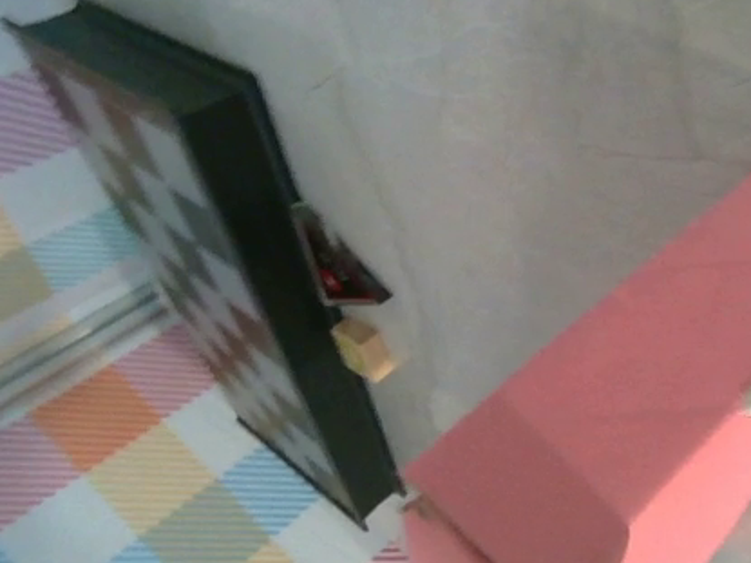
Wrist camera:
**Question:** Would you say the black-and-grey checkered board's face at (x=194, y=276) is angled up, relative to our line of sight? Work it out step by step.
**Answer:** Normal (right, down, forward): (-0.75, 0.53, -0.40)
Result: Nope

